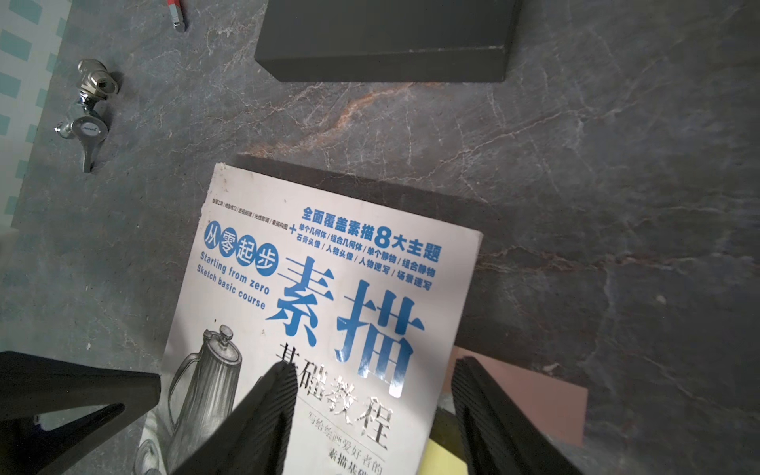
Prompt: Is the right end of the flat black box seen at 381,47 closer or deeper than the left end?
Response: Closer

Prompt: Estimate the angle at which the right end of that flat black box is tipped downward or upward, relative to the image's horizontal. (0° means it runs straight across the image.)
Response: 0 deg

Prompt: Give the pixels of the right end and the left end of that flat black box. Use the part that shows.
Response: 512,47 and 252,47

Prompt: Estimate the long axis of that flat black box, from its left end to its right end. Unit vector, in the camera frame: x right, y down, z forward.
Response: x=0.89, y=0.26, z=-0.37

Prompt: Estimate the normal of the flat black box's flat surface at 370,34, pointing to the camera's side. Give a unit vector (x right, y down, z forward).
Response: x=-0.37, y=-0.11, z=-0.92

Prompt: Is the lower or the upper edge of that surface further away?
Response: Upper

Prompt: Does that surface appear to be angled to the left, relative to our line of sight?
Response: Yes

